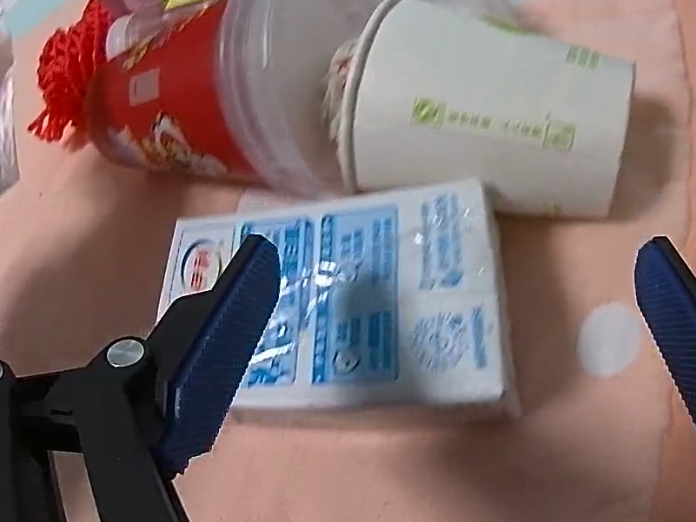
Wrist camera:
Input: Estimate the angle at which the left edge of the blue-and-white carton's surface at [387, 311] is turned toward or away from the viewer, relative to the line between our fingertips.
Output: Away from the viewer by 11°.
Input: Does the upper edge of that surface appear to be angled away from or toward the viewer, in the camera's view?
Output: Away from the viewer.
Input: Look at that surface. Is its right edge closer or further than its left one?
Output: Closer.
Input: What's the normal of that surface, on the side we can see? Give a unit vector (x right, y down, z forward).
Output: [-0.36, -0.31, -0.88]
